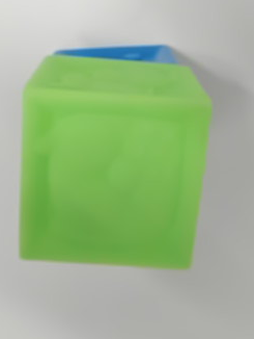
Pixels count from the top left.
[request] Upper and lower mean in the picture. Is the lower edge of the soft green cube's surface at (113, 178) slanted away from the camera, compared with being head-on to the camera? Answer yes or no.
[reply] Yes
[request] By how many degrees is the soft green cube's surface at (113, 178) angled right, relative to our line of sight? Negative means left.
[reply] 2
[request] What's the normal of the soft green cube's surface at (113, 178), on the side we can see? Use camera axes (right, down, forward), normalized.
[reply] [0.06, 0.36, -0.93]
